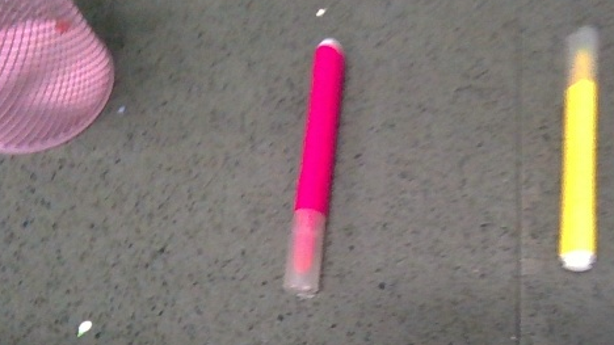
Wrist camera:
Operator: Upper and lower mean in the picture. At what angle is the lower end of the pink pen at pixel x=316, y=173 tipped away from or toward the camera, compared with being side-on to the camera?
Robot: 32 deg toward.
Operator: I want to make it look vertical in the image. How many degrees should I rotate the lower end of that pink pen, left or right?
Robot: Turn it 8 deg right.
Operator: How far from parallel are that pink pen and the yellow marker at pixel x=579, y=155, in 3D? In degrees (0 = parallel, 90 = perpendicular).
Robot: 6 deg.
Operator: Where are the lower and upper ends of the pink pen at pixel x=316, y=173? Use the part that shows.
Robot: x=299, y=295 and x=333, y=39
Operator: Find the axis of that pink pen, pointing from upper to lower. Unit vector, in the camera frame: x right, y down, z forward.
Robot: x=-0.13, y=0.86, z=-0.50
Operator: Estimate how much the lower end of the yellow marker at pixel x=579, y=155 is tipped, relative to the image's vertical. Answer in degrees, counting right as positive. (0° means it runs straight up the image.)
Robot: -2
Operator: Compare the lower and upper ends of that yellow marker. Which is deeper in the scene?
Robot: Upper.
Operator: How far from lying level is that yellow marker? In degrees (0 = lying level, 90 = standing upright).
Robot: 2 deg.
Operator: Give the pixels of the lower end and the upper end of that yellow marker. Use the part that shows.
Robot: x=575, y=270 and x=583, y=27
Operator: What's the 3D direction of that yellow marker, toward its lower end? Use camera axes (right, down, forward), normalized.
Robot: x=-0.23, y=0.83, z=-0.51
